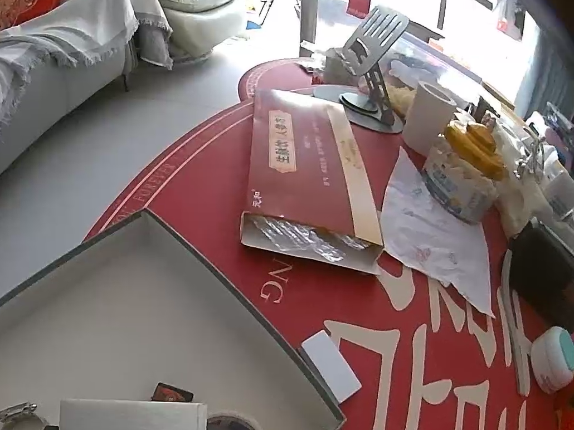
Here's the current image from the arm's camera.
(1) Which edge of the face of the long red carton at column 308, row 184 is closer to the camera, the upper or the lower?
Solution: Lower.
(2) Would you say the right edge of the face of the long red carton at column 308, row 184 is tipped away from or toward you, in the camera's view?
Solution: Away.
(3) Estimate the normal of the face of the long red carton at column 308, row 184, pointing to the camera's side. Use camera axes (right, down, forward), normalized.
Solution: [0.19, -0.71, -0.67]
